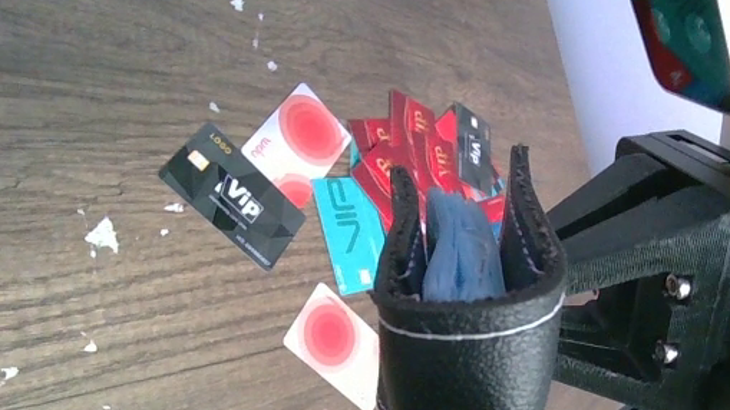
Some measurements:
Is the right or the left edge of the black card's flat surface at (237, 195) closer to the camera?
left
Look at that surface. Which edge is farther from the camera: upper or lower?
upper
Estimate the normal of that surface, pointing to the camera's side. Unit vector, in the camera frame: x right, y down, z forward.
x=0.64, y=-0.29, z=-0.71
